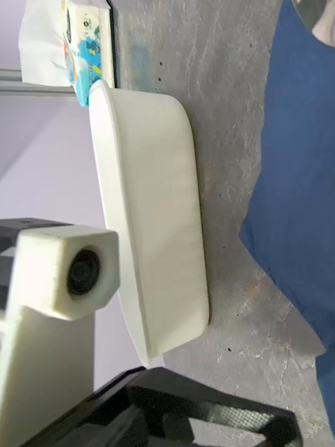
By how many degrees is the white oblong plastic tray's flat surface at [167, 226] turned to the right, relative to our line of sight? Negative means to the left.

28

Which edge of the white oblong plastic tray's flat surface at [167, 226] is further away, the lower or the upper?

Lower.

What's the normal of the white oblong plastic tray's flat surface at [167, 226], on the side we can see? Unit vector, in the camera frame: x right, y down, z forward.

x=0.47, y=0.15, z=-0.87

